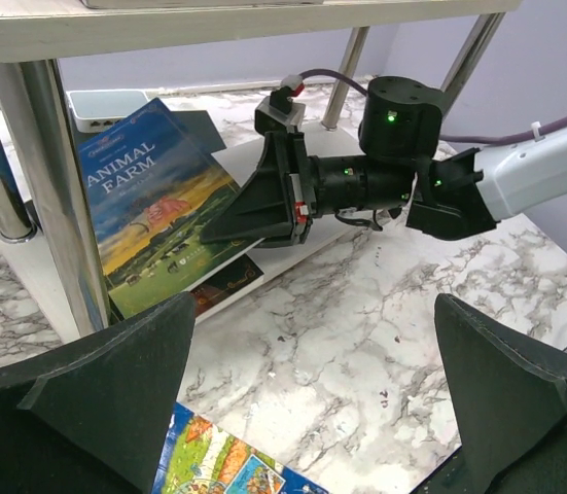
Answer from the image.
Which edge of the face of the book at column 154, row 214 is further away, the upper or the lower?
Upper
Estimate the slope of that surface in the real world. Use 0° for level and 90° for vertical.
22°
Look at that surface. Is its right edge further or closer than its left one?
Closer
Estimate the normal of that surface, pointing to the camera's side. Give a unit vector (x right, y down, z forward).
[-0.07, -0.42, -0.90]
